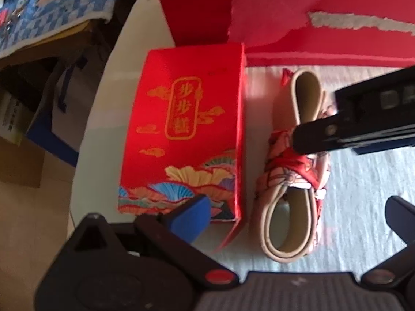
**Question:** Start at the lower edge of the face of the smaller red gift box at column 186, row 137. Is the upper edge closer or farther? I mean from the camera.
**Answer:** Farther

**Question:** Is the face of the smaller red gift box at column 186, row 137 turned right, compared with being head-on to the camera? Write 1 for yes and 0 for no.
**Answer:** 0

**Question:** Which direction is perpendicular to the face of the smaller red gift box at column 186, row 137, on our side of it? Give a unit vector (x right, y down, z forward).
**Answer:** x=-0.23, y=-0.29, z=-0.93

